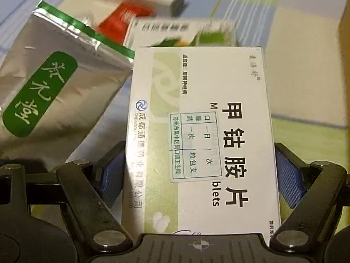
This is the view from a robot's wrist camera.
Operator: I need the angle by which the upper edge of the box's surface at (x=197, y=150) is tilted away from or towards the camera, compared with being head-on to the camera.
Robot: away by 16°
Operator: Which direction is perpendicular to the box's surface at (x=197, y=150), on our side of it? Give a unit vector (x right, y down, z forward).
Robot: x=-0.08, y=-0.33, z=-0.94
